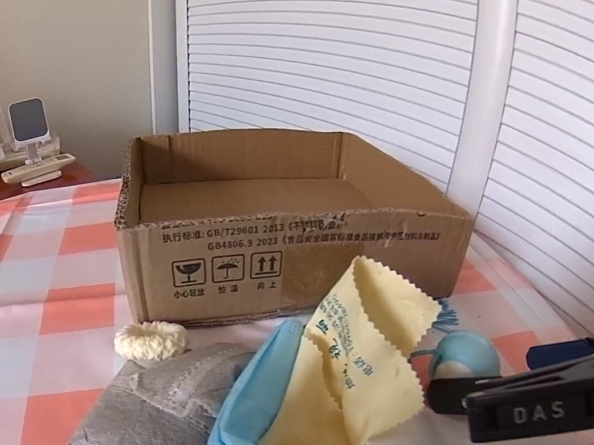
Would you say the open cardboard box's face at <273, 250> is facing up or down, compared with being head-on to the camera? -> Down.
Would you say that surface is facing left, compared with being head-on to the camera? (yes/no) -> No.
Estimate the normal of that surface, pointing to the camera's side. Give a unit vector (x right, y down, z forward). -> x=0.31, y=0.44, z=-0.84
